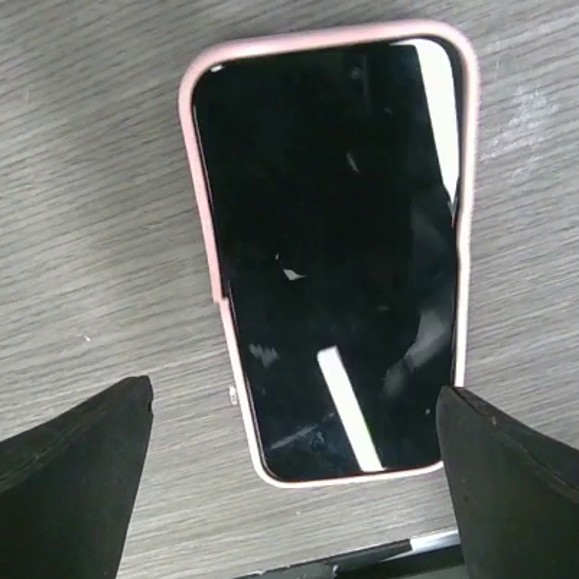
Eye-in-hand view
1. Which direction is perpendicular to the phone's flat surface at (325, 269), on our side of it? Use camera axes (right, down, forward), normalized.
(0.05, 0.40, -0.92)
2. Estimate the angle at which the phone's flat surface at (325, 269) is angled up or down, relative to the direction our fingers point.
Up by 22°.
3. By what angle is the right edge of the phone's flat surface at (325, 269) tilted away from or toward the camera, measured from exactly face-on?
Away from the camera by 7°.
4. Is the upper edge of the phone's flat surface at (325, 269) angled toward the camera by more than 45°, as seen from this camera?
No.
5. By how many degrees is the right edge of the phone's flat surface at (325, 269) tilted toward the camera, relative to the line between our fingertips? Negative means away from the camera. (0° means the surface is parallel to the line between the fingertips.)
-4
